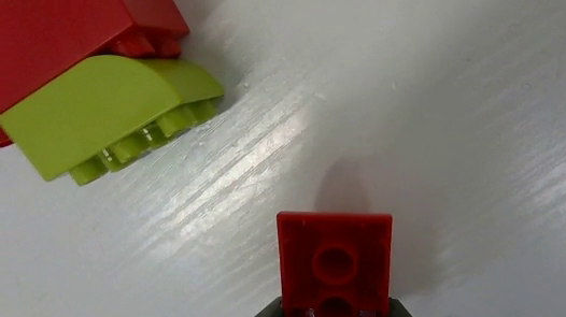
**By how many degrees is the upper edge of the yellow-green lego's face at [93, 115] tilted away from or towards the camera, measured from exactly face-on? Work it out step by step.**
Normal (right, down, forward): (-0.21, 0.19, -0.96)
Result: 10 deg towards

